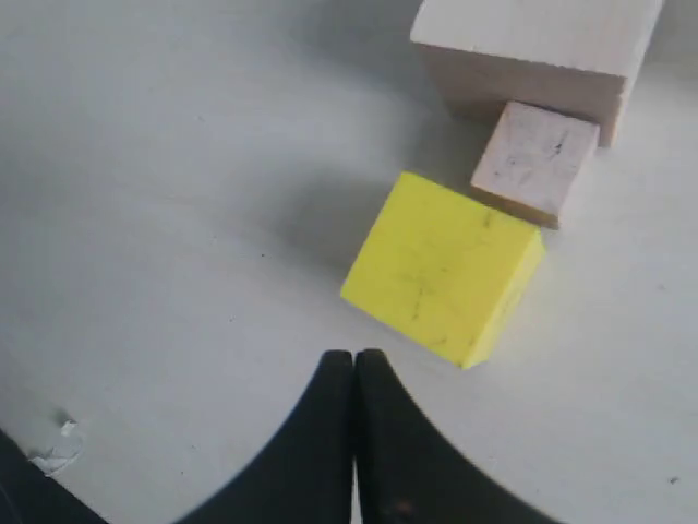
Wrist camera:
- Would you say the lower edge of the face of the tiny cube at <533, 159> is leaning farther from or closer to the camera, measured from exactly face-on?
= Closer
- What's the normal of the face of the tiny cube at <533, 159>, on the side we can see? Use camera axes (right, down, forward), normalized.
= x=-0.38, y=-0.08, z=-0.92
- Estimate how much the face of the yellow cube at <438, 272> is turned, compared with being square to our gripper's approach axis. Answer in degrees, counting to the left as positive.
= 27
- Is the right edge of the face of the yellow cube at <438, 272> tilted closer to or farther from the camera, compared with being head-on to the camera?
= Closer
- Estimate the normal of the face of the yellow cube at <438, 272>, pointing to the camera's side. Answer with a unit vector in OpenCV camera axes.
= x=-0.39, y=-0.10, z=-0.92
